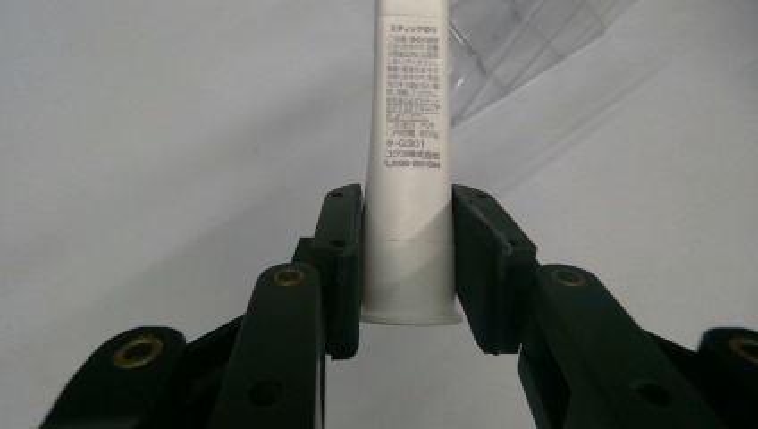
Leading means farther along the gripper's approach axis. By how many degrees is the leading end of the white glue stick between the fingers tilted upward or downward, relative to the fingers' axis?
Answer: 67° up
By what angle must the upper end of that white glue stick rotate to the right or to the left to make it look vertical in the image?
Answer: turn it 2° left
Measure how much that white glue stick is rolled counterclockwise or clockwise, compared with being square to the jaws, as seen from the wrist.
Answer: 2° CW
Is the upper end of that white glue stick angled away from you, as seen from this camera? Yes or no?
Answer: yes
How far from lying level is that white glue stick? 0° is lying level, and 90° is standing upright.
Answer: 8°
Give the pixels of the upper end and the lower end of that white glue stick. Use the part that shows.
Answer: column 413, row 0 and column 404, row 324
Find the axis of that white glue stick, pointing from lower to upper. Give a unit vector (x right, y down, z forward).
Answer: [0.04, -1.00, 0.09]
